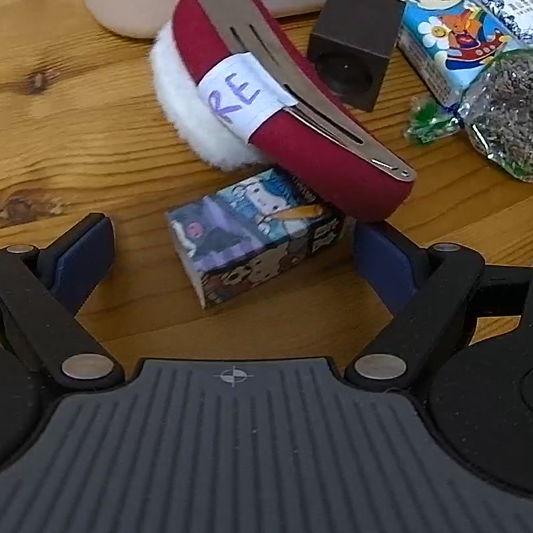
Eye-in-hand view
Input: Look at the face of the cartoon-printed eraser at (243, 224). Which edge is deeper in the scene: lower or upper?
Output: The upper edge.
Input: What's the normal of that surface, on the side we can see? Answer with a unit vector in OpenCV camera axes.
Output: (0.06, -0.38, -0.92)
